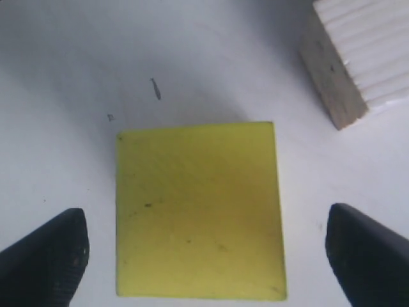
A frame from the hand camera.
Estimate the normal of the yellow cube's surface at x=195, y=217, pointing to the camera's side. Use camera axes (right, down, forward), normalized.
x=-0.19, y=-0.10, z=-0.98

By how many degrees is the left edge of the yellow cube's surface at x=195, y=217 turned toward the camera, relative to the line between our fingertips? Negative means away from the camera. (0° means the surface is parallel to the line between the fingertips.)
-12

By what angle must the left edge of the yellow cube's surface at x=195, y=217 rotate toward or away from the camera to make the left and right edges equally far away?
Turn it toward the camera by 12 degrees

